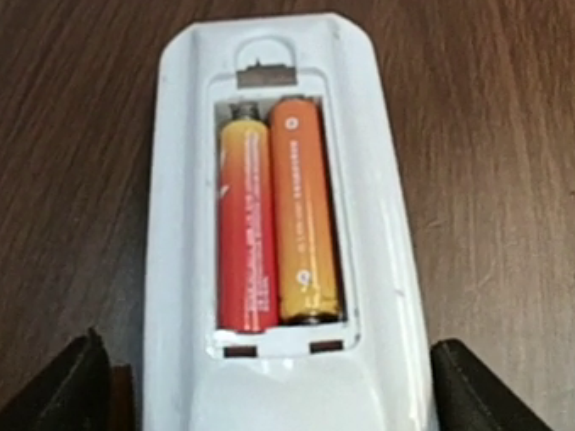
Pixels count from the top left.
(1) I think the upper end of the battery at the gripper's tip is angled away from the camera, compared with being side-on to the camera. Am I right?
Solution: yep
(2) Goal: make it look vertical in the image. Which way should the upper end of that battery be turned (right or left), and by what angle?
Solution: 0 degrees
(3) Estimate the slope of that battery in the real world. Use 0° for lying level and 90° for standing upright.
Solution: 1 degree
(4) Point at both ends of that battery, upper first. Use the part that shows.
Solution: [247, 104] and [248, 333]
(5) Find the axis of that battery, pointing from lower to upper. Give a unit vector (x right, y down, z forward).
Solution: x=-0.04, y=-0.90, z=0.43
